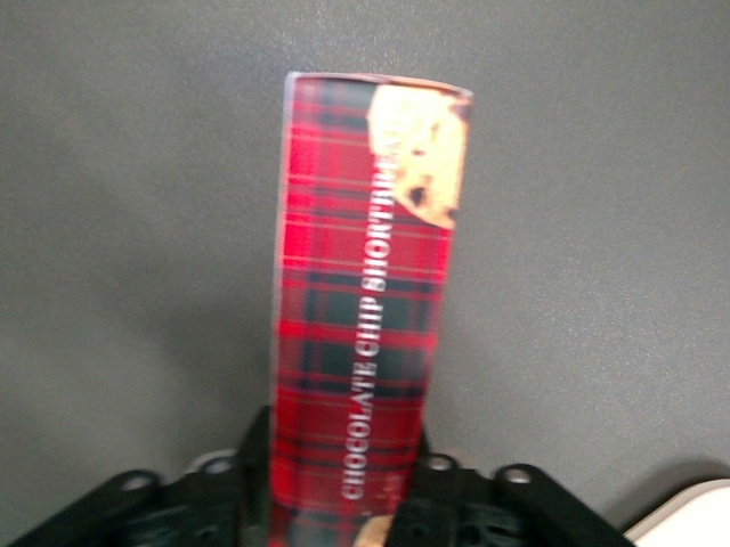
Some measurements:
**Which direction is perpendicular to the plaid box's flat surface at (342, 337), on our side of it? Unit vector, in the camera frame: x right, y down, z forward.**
(-0.01, 0.19, -0.98)

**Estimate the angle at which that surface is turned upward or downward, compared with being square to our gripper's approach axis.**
2 deg down

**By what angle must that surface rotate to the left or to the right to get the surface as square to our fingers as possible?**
Turn it 1 deg right

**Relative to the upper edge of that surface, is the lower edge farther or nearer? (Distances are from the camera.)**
Farther

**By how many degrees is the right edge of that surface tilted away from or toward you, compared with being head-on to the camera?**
4 deg toward

